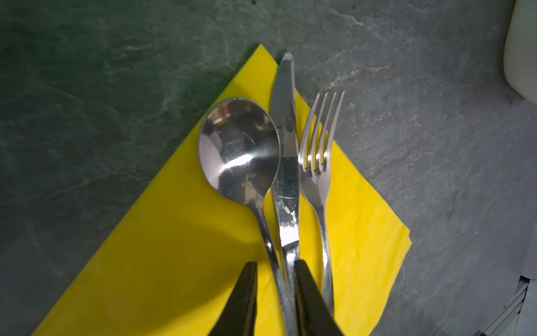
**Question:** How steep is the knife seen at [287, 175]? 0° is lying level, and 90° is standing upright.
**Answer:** 1°.

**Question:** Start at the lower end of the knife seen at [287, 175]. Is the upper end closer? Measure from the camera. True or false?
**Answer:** True.

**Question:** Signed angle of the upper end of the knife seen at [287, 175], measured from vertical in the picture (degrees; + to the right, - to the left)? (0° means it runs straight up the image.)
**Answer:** -2

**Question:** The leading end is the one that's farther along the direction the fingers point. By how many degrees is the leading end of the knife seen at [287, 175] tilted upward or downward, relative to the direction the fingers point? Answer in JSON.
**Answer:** {"direction": "up", "degrees": 75}

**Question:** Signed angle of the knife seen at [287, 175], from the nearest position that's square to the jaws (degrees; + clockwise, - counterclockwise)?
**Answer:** -4

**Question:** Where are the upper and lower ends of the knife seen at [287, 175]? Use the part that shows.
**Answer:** [282, 53] and [293, 304]

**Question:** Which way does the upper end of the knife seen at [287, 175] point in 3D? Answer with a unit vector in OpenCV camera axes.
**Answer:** (-0.06, -0.98, -0.21)

